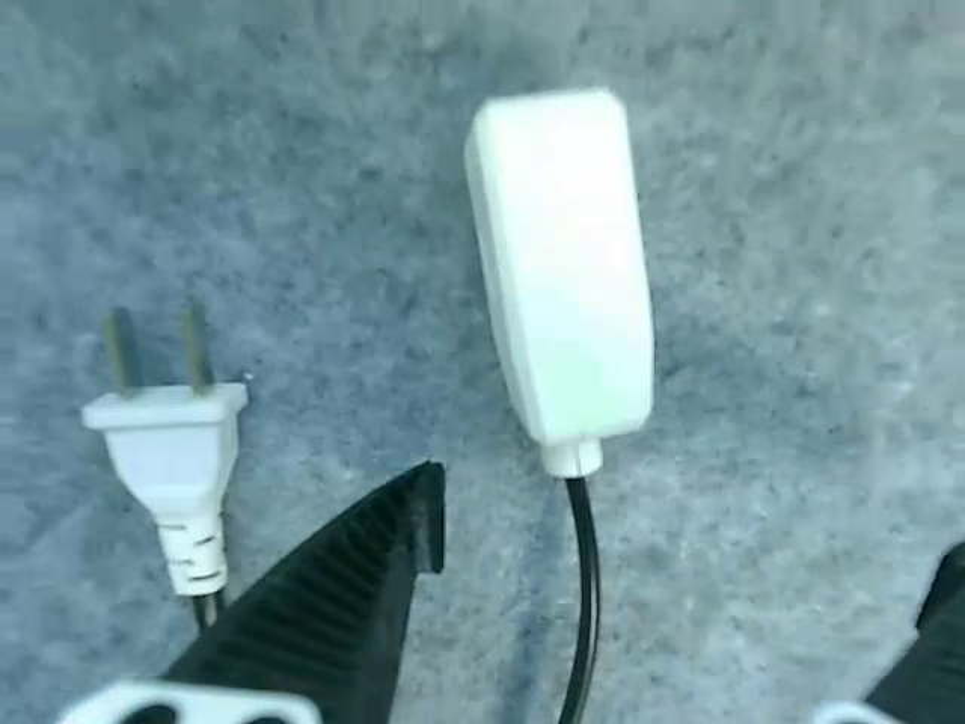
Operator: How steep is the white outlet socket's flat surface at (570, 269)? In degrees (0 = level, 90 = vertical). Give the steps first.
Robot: Normal (right, down, forward): x=-0.02, y=0.08, z=-1.00
Up: x=-0.04, y=0.10, z=-0.99
Result: 2°
